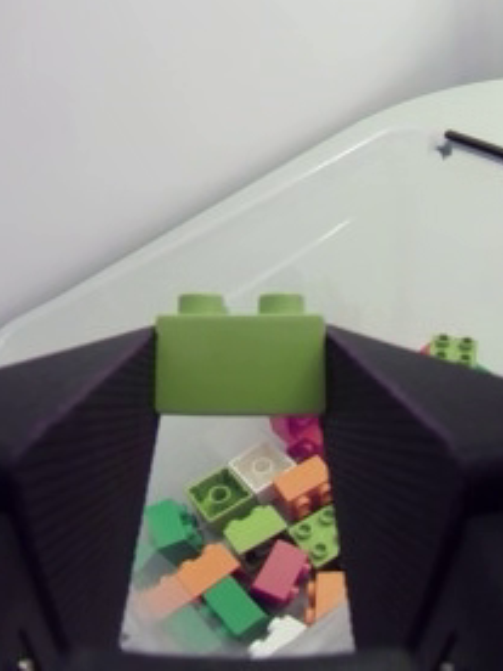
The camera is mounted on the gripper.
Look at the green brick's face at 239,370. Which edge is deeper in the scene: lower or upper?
lower
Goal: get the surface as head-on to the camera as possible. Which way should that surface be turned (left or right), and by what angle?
turn it right by 1 deg
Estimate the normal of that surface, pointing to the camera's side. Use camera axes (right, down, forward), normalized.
(0.00, 0.10, -0.99)
